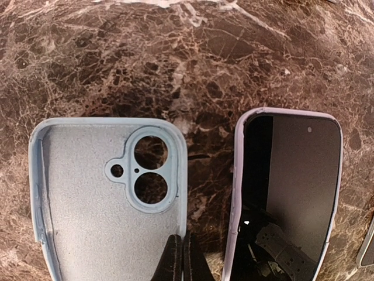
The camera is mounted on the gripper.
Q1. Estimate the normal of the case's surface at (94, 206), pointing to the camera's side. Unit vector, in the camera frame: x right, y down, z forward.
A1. [0.06, -0.02, -1.00]

